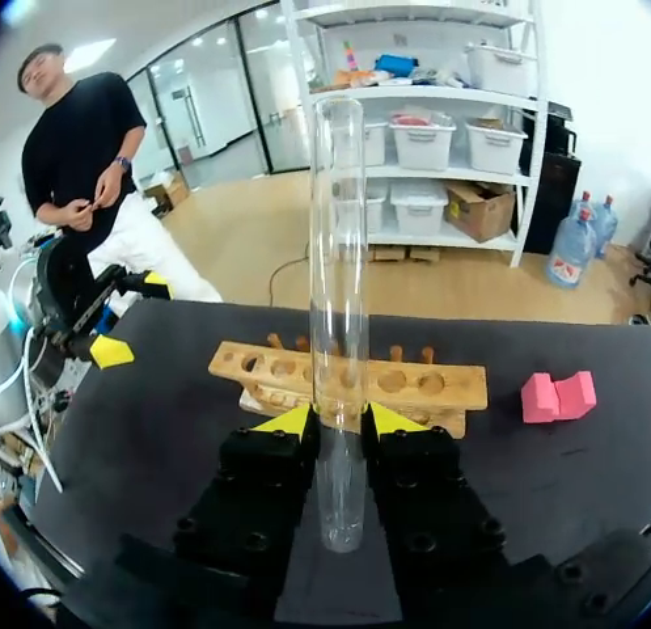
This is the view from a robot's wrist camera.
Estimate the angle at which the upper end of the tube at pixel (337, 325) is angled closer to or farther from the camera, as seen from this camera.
Farther by 3 deg
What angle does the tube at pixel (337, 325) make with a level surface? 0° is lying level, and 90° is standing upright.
38 deg
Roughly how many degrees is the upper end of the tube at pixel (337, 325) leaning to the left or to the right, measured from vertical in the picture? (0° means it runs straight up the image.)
0 deg
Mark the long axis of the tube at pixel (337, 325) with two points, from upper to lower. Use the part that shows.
(338, 97) and (342, 552)
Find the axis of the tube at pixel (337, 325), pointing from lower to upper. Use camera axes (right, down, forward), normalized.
x=0.00, y=-1.00, z=0.07
